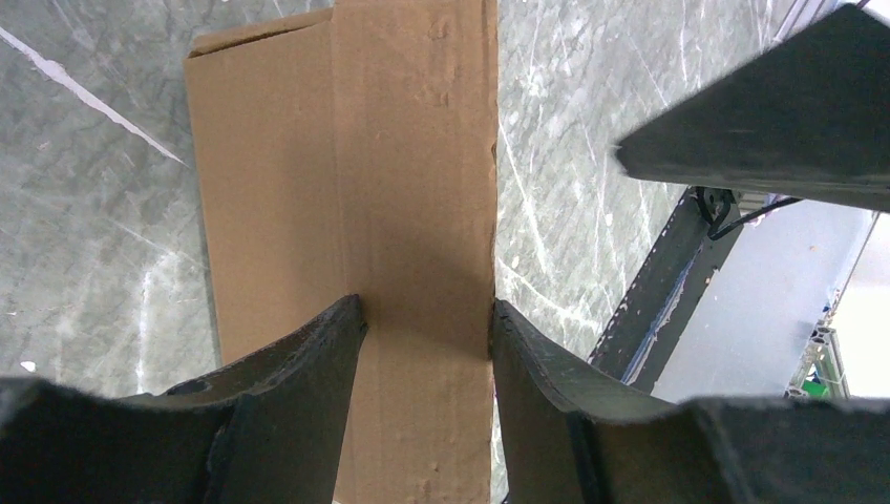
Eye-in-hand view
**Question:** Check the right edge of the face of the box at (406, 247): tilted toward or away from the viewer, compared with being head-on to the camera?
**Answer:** Toward.

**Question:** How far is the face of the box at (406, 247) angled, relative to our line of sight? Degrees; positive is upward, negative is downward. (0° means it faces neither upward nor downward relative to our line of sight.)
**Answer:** -9

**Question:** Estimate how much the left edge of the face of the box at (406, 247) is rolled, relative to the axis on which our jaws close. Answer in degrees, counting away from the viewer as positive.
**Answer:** 13

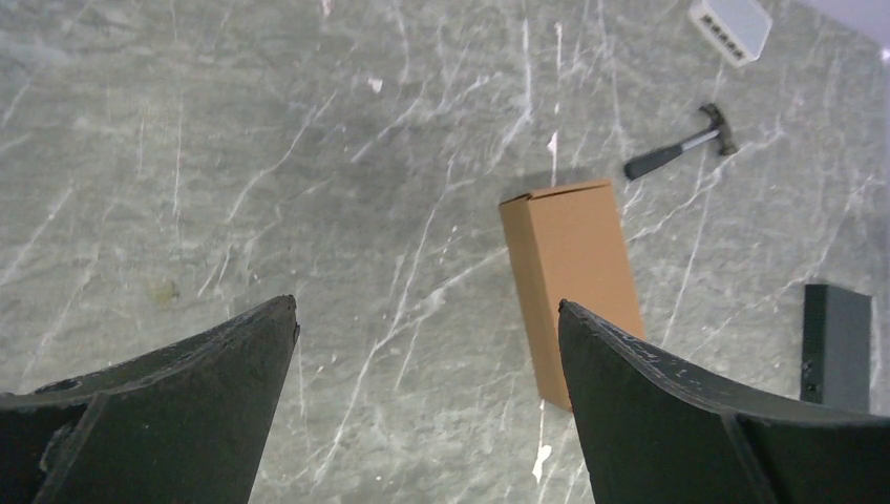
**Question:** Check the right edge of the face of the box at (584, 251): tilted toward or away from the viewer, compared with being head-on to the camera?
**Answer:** Away.

